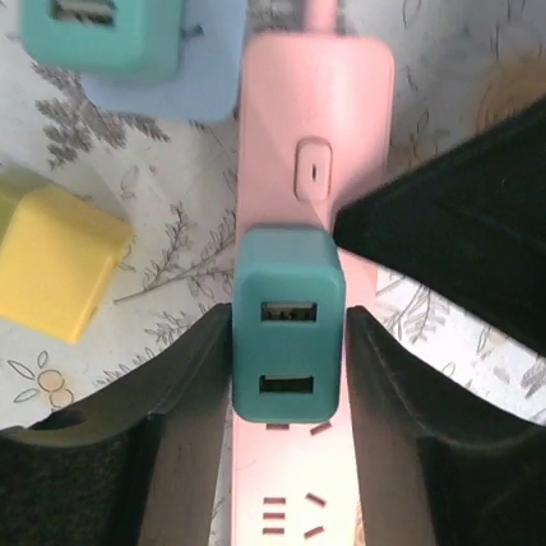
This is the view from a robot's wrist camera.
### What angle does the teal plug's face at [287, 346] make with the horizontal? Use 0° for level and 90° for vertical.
7°

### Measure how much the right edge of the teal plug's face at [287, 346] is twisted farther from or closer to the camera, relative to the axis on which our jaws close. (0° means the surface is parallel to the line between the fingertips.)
2° farther

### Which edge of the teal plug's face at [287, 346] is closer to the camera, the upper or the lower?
upper

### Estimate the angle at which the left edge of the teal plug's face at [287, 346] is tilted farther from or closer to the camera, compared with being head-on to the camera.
1° closer

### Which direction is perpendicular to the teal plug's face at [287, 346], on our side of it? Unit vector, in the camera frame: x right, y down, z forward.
x=-0.01, y=0.18, z=-0.98

